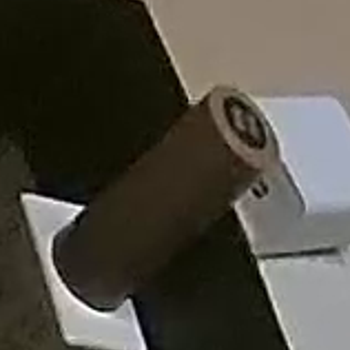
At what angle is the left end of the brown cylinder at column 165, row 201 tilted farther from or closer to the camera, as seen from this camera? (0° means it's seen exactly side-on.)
farther from the camera by 33°
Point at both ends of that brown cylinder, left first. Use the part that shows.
column 68, row 292 and column 260, row 109
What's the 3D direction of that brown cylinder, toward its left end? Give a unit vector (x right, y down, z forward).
(-0.63, 0.57, 0.53)
